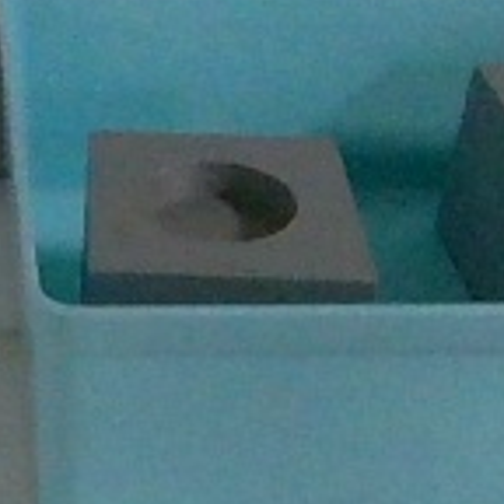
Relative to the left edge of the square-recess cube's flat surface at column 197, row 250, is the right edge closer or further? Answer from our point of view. further
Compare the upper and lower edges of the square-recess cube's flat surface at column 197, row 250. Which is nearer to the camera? the lower edge
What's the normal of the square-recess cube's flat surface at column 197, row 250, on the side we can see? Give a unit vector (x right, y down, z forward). x=0.13, y=-0.81, z=-0.57
